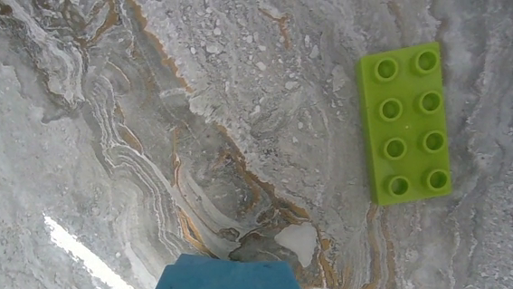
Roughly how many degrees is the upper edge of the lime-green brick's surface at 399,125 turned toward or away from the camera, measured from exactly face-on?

4 degrees away from the camera

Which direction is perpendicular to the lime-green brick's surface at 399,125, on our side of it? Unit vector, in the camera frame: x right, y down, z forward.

[-0.01, -0.04, -1.00]

